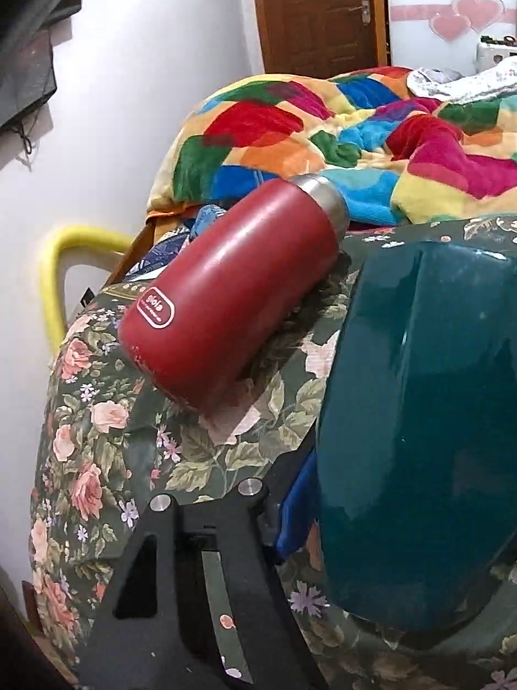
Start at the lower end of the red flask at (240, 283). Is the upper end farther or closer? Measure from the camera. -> Farther
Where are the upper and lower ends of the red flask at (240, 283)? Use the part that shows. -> (337, 190) and (159, 388)
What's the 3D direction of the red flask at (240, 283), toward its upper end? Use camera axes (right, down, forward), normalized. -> [0.62, -0.76, 0.18]
